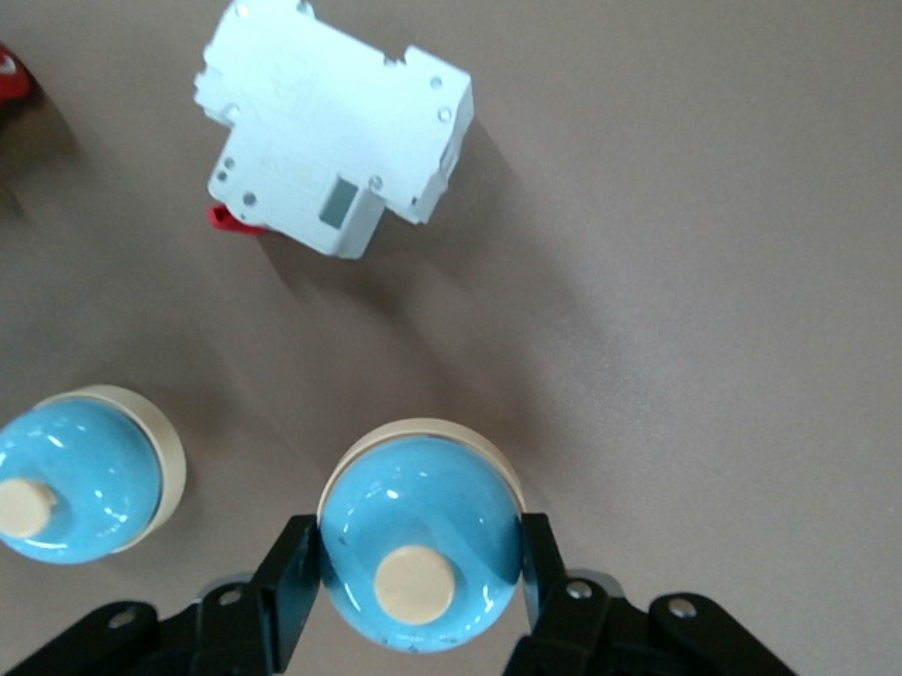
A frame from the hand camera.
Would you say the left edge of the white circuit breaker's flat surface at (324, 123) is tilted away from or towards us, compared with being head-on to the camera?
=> away from us
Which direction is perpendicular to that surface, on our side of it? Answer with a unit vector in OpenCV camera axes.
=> x=-0.07, y=0.12, z=-0.99
